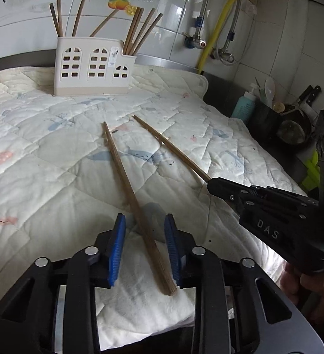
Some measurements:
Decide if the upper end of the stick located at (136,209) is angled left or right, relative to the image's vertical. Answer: Left
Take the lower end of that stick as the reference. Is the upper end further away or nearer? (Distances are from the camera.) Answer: Further away
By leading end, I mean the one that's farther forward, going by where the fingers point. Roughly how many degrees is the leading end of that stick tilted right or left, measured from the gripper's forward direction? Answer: 23° left
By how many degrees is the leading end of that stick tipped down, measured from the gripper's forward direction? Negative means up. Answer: -32
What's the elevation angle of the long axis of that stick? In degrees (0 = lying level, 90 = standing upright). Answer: 0°
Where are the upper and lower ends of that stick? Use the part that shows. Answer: (103,122) and (172,295)
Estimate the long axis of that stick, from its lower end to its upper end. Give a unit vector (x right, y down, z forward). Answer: [-0.41, -0.70, 0.59]
